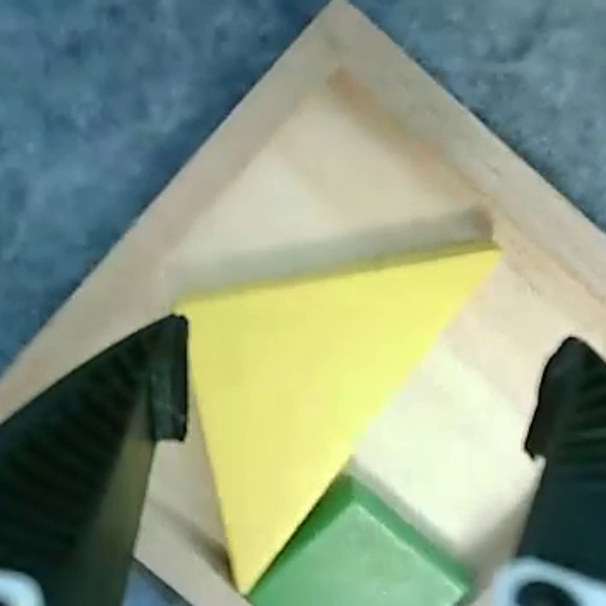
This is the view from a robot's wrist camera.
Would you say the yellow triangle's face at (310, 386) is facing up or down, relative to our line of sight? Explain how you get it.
Normal (right, down, forward): [0.02, 0.31, -0.95]
Result: Down
